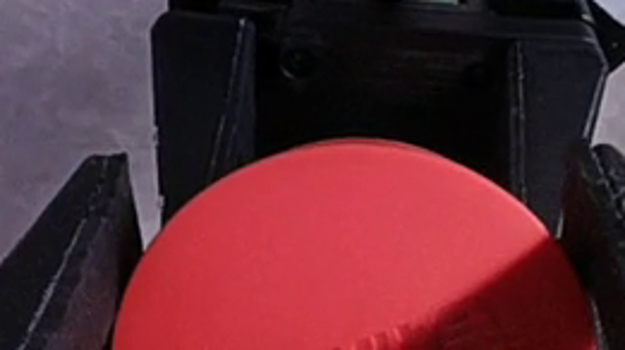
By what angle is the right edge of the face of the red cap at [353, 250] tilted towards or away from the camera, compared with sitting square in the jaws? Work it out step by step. Normal (right, down, forward): (-0.04, -0.10, -0.99)
Line between the fingertips: (1.00, -0.01, -0.05)
Result: 0°
